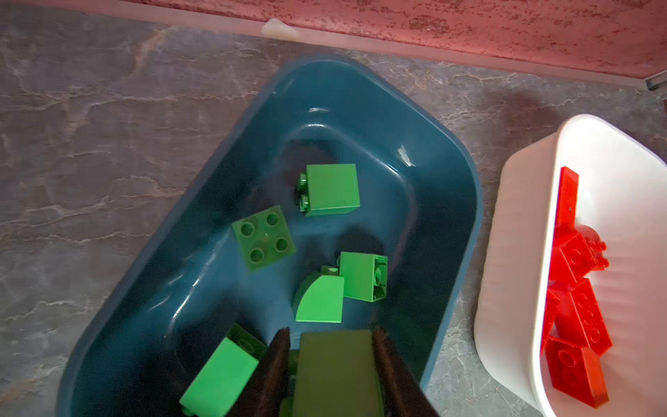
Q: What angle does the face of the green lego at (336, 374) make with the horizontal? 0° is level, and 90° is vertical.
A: 51 degrees.
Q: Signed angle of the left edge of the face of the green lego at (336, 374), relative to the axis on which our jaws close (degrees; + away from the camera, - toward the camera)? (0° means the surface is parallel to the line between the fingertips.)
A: 5
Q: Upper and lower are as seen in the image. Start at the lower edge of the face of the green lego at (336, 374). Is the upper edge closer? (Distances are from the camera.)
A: No.
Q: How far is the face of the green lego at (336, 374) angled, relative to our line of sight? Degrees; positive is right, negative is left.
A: -5
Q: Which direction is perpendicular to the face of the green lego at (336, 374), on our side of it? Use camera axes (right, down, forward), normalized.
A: x=-0.08, y=-0.83, z=-0.54
